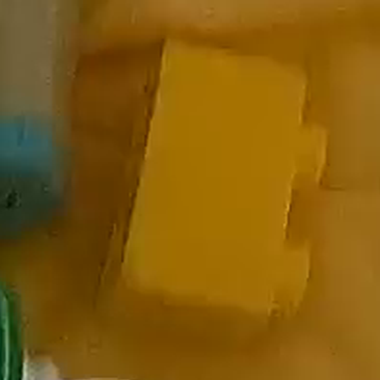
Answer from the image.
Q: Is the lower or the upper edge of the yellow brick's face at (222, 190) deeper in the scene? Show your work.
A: Normal (right, down, forward): [0.17, -0.35, -0.92]
Result: the upper edge
